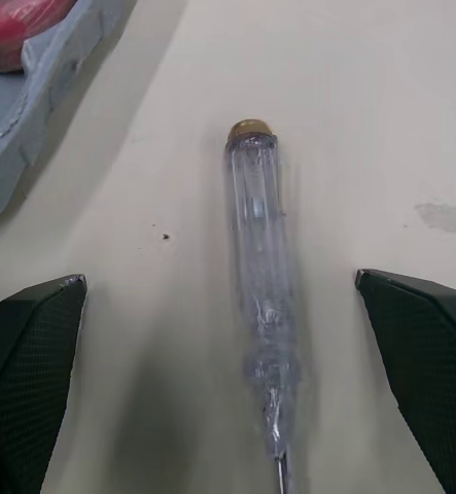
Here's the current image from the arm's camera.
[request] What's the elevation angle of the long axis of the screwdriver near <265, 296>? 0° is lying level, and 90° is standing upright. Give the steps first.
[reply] Ends: lower <285, 493>; upper <247, 119>
Axis, upper to lower (right, down, forward): [0.07, 0.95, -0.31]
Up: [0.04, -0.39, -0.92]
Result: 4 deg
